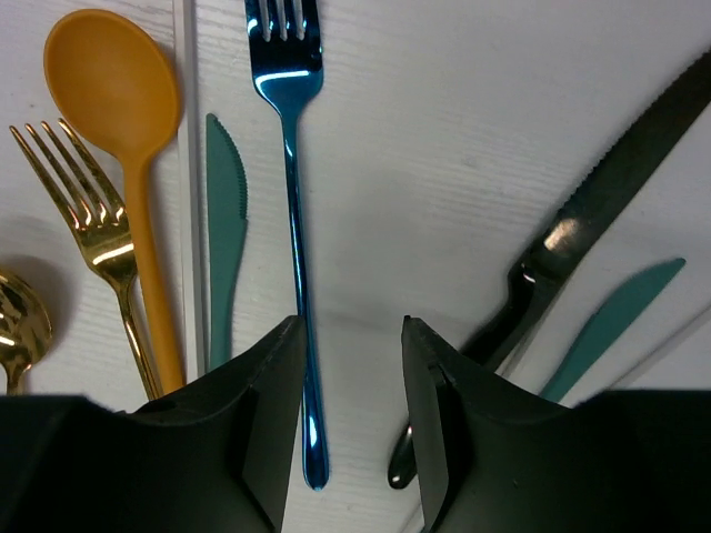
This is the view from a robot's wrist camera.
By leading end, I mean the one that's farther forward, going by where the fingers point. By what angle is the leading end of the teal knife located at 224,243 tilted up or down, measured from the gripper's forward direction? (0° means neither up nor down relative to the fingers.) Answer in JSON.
{"direction": "up", "degrees": 57}
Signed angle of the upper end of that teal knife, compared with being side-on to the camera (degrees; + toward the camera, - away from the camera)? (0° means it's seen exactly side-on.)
15
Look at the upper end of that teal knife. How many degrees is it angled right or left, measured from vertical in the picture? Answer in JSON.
{"direction": "right", "degrees": 1}
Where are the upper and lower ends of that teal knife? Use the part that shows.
227,115 and 222,368
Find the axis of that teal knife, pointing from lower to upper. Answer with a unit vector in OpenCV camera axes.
[0.10, -0.96, -0.28]
